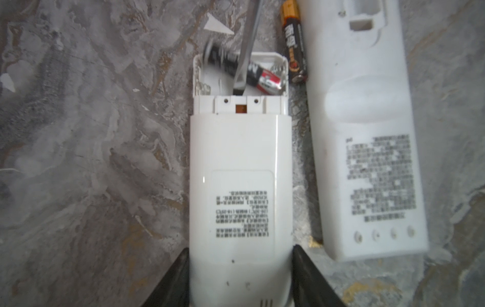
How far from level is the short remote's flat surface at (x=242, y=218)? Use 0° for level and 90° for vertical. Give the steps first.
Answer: Normal (right, down, forward): [0.05, -0.08, -1.00]
Up: [0.01, -0.08, -1.00]
Result: 2 deg
